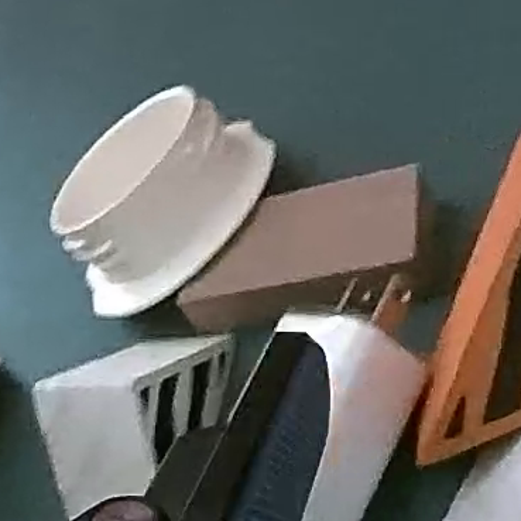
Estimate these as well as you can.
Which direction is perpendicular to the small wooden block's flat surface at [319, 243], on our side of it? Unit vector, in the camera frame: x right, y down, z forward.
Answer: x=-0.49, y=-0.56, z=-0.67
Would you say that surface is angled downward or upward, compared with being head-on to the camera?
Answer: up
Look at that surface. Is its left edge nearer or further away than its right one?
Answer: further away
